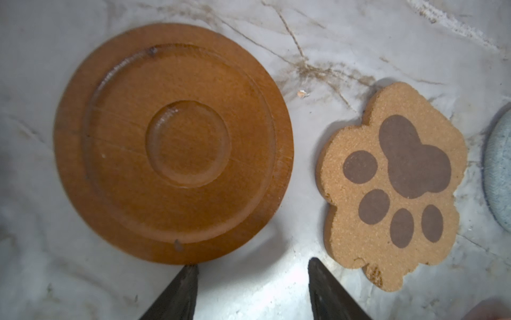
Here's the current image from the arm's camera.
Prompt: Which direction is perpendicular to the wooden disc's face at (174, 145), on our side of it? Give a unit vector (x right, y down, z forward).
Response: [0.25, 0.00, -0.97]

